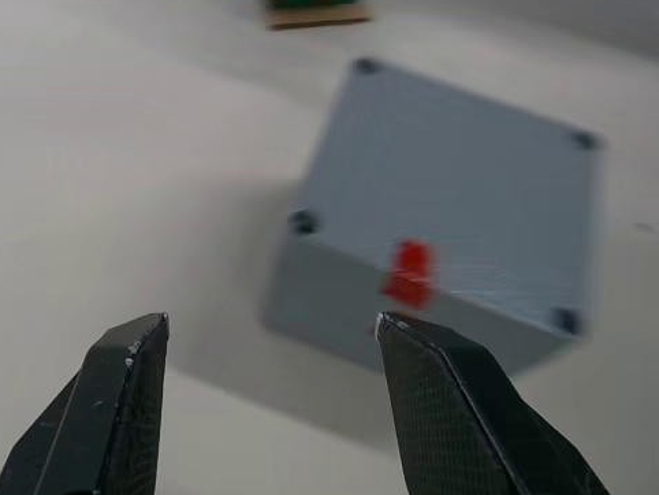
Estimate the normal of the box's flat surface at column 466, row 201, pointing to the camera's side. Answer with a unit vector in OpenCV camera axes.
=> x=0.25, y=-0.54, z=-0.80
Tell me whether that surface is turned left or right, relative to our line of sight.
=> right
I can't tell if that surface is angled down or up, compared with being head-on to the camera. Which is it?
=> up
